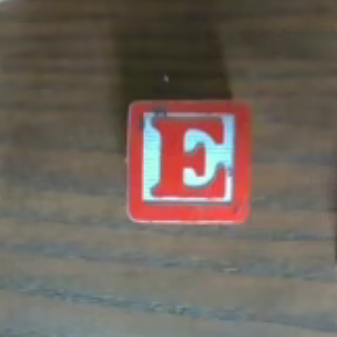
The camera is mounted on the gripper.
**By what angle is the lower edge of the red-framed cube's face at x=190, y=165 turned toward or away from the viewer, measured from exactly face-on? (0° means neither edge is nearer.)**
0 degrees

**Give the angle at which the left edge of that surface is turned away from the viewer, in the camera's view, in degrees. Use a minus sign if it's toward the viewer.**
-3

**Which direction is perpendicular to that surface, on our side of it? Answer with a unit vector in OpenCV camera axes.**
[0.02, 0.01, -1.00]

